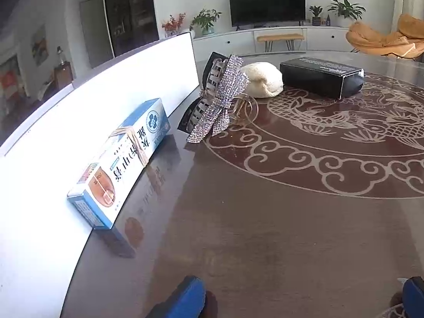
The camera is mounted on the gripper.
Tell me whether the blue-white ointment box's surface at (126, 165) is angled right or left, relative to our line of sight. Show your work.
Normal (right, down, forward): [0.92, -0.06, -0.38]
Result: Right
